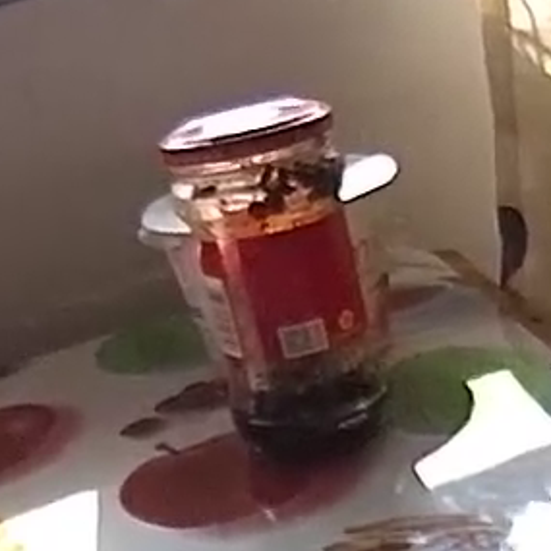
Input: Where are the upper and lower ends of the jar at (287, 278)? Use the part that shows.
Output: (252, 102) and (321, 456)
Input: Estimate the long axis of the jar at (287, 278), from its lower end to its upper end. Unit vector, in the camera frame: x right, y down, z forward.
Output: [-0.18, -0.94, -0.29]
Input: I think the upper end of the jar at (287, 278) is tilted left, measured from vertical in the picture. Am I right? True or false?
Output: true
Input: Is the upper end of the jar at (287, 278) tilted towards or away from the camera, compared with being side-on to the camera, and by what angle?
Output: towards the camera by 18°
